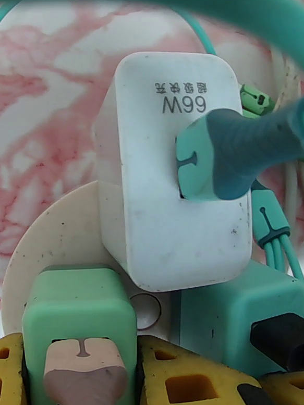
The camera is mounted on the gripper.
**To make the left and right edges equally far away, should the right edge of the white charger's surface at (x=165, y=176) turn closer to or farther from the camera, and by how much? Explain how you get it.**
Normal (right, down, forward): x=0.24, y=0.01, z=-0.97
Result: turn it closer to the camera by 16 degrees

